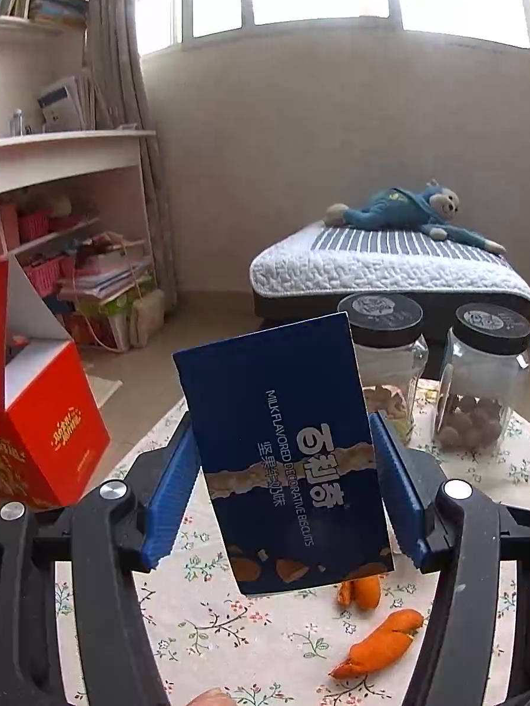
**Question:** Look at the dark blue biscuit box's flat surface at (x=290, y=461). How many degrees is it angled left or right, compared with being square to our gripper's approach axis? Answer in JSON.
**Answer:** {"direction": "left", "degrees": 6}

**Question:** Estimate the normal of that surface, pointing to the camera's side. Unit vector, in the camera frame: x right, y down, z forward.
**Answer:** (-0.14, 0.00, -0.99)

